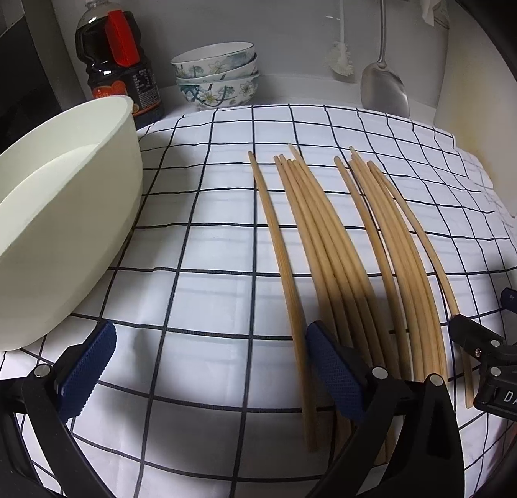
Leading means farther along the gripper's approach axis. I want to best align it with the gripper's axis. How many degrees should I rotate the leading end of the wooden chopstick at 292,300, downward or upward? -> turn it downward by 40 degrees
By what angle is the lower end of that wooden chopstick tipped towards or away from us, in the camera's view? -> towards us by 34 degrees
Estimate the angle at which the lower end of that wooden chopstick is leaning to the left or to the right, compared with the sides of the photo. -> to the right by 12 degrees
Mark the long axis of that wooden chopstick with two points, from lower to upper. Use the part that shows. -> 312,450 and 250,151
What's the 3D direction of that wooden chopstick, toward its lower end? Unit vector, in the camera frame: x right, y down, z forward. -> [0.16, 0.80, -0.57]
